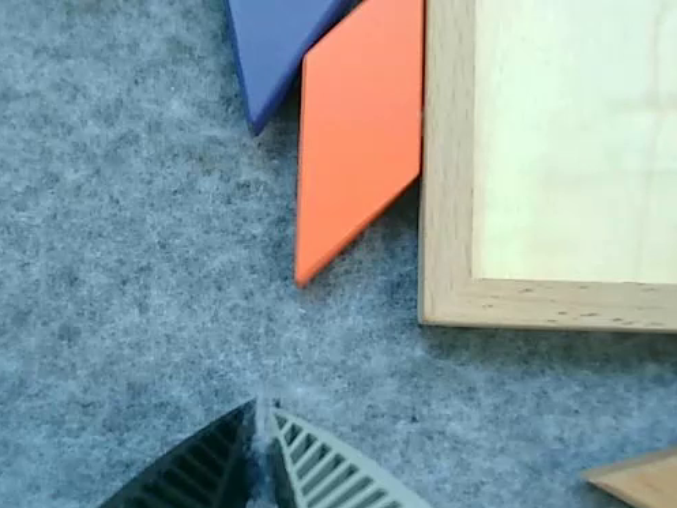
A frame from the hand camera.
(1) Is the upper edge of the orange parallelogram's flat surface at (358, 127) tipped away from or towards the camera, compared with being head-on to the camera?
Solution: away
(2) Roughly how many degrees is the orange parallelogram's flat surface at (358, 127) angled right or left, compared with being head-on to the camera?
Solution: right by 4 deg
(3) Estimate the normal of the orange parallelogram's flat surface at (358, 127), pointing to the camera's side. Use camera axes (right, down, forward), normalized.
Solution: [0.03, -0.17, -0.98]
